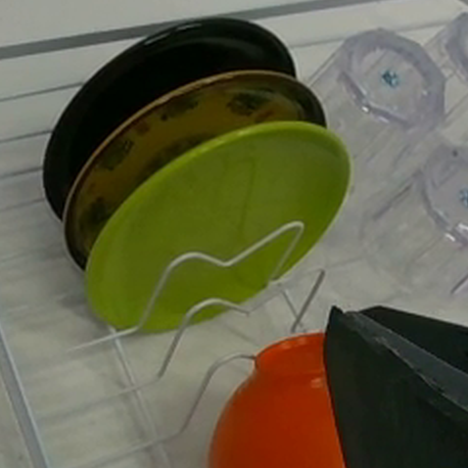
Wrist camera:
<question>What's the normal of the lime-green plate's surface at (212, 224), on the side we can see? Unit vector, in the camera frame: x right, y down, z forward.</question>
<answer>[0.51, 0.69, -0.51]</answer>
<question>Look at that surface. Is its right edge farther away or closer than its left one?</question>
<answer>farther away</answer>
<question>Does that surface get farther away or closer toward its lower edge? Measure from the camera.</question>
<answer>farther away</answer>
